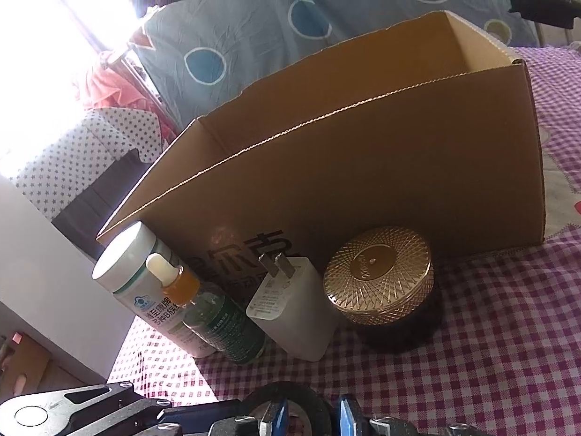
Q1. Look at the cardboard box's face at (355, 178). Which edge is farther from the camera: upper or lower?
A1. lower

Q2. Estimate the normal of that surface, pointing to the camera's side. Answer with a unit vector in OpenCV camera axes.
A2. x=-0.20, y=0.66, z=-0.72

